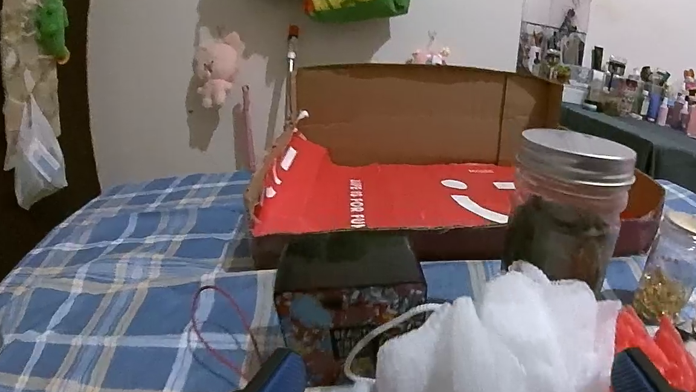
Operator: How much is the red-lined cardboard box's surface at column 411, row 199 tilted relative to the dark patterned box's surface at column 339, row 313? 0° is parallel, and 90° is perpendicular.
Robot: 89 deg
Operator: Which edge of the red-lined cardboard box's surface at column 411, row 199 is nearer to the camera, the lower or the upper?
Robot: lower
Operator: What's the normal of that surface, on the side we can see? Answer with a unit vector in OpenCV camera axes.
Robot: x=-0.03, y=-0.93, z=-0.36
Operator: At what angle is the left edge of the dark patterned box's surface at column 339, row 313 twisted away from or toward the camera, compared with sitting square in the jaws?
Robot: 16 deg toward
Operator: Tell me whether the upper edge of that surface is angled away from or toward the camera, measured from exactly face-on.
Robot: toward
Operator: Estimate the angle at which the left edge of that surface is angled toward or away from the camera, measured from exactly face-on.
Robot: 2 deg toward
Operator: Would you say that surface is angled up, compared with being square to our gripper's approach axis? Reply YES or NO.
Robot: NO
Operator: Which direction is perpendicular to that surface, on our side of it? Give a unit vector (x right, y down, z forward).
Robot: x=0.02, y=0.38, z=-0.92
